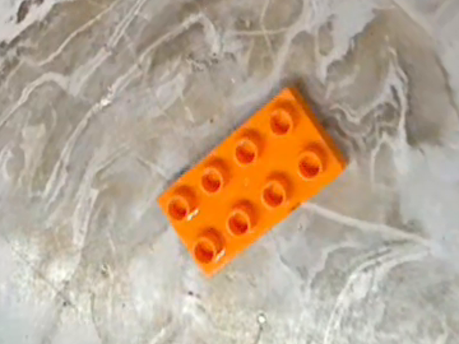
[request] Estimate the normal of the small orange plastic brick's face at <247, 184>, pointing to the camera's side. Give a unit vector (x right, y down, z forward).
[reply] (-0.32, 0.19, -0.93)
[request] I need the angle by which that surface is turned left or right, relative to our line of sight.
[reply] Left by 18 deg
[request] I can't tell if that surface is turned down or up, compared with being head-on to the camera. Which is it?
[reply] Down
